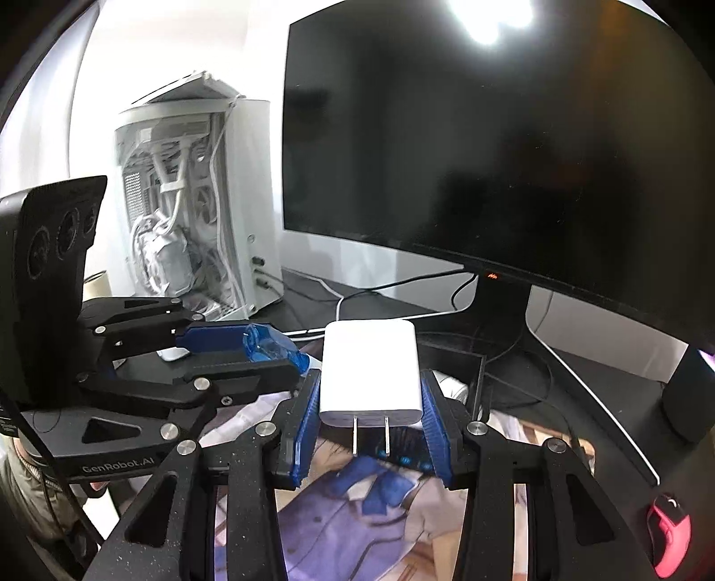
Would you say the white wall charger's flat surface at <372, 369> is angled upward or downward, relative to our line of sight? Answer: Upward
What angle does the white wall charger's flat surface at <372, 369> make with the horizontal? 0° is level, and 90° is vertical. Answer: 21°
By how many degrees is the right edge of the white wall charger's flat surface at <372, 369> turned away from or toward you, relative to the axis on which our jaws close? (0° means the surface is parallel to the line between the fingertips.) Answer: Toward me by 3°
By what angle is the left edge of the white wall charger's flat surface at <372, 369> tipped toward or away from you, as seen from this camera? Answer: Away from me by 3°
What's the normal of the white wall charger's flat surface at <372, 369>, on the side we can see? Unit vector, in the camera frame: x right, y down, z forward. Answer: x=-0.09, y=-0.69, z=-0.71
